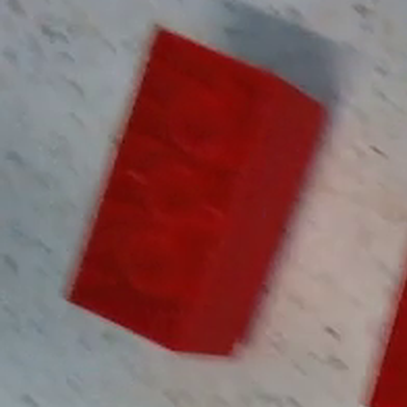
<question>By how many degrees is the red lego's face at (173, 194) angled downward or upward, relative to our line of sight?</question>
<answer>up by 13 deg</answer>
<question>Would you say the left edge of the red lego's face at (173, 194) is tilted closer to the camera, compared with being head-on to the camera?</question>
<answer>no</answer>
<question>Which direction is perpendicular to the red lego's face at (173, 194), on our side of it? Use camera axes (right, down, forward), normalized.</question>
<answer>(-0.58, -0.18, -0.80)</answer>
